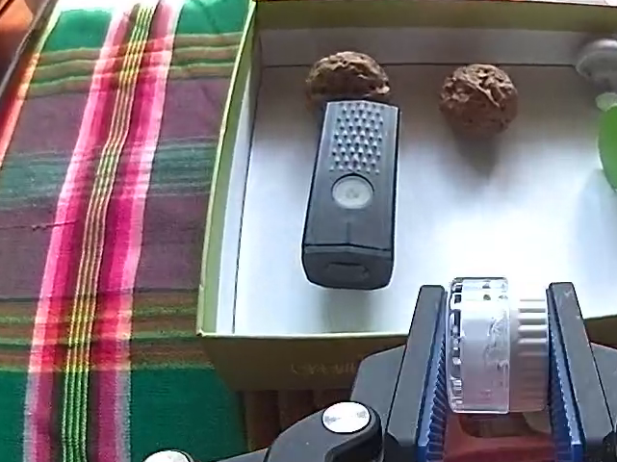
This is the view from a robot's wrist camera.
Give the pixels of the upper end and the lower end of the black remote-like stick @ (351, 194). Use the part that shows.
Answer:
(362, 100) and (343, 288)
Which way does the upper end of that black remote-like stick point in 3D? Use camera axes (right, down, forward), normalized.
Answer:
[0.12, -0.84, 0.53]
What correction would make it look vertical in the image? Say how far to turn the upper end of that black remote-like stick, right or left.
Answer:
Turn it 6° left.
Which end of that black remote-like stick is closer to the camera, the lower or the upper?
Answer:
The lower end.
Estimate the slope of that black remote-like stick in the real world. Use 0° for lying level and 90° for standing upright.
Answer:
2°.
